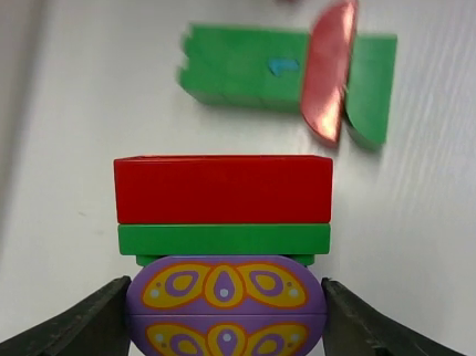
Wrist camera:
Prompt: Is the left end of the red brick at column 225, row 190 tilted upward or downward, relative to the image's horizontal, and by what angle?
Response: Downward by 1°.

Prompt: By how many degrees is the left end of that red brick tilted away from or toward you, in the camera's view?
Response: Away from me by 4°.

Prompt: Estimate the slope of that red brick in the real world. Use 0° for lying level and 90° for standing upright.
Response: 11°.

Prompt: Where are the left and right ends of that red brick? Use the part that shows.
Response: column 115, row 191 and column 332, row 189

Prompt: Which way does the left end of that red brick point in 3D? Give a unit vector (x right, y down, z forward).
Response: x=-1.00, y=0.01, z=0.03

